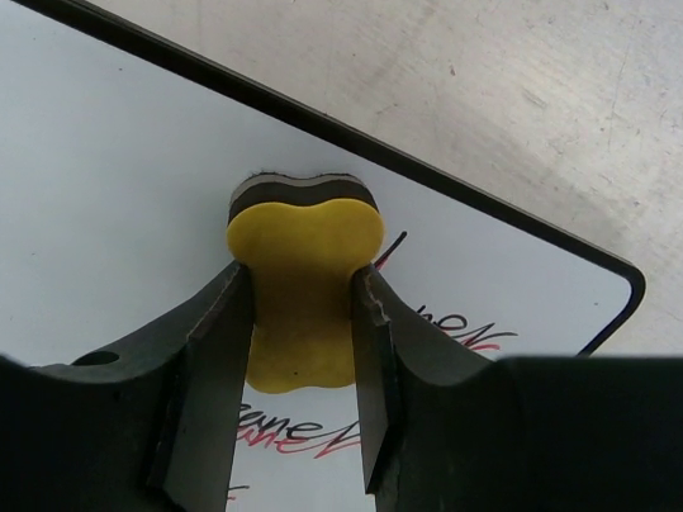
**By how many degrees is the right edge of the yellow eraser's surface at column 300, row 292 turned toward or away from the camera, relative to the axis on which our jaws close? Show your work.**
Normal (right, down, forward): (0.09, 0.60, -0.80)
Line between the fingertips: (1.00, 0.01, 0.03)
Result: Away from the camera by 4 deg

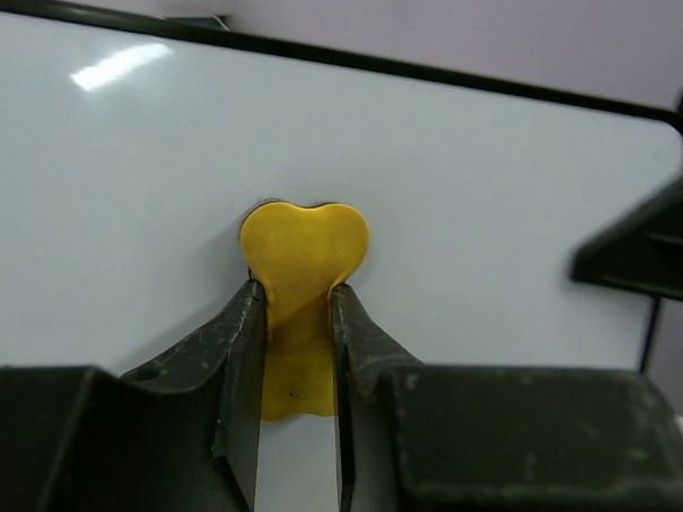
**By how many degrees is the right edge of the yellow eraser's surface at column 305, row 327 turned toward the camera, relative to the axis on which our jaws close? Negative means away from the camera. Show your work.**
Normal (right, down, forward): (0.22, 0.26, -0.94)
Line between the fingertips: (1.00, 0.00, 0.04)
Result: -10

